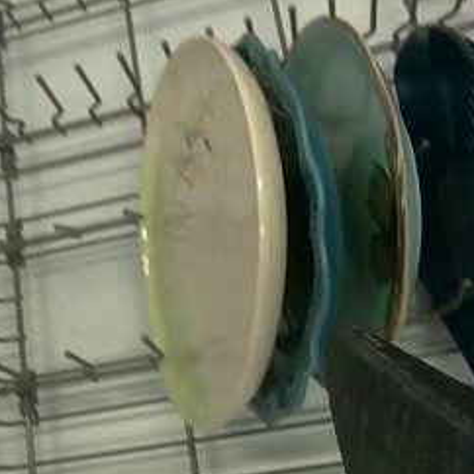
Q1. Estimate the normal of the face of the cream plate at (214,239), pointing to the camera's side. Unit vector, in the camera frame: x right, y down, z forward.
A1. (-0.95, 0.01, -0.32)

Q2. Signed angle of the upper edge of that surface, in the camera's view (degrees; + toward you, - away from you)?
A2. 3

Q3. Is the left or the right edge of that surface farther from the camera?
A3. the left edge

